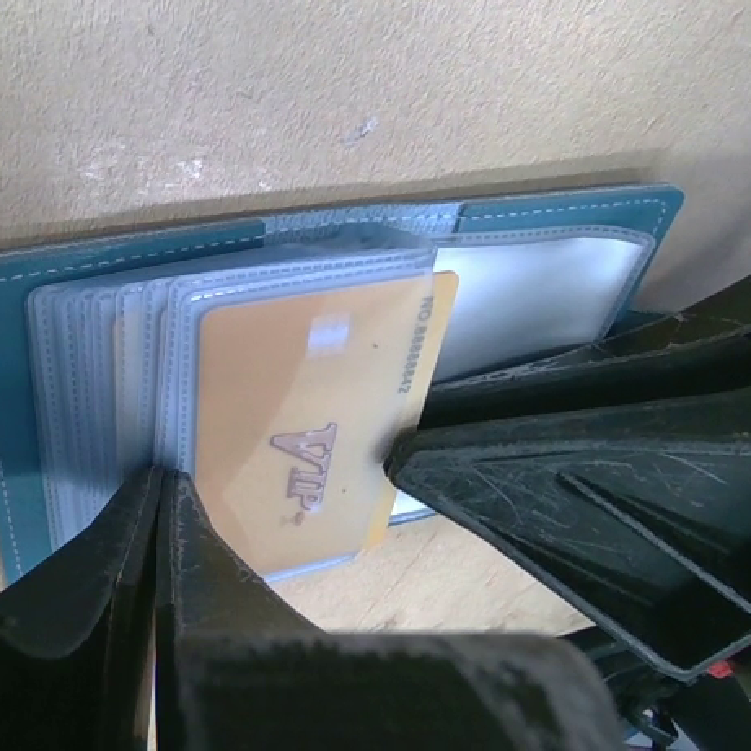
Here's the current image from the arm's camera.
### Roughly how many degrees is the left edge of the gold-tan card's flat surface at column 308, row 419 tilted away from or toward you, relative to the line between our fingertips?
18 degrees toward

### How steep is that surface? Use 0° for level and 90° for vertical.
3 degrees

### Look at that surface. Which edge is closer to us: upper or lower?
upper

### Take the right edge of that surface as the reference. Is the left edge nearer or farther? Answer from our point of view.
nearer

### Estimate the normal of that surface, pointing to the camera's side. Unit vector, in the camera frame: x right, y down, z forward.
(0.50, 0.57, -0.66)

